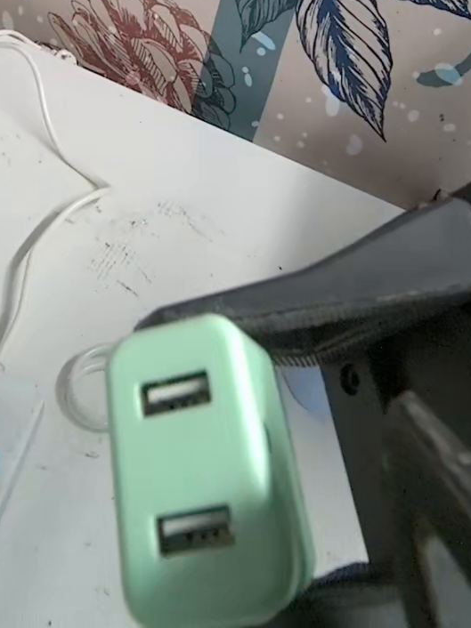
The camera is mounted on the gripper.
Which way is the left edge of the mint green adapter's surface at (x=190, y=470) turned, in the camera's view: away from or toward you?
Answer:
away
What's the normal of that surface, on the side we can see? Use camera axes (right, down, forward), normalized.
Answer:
x=-0.11, y=-0.13, z=-0.99
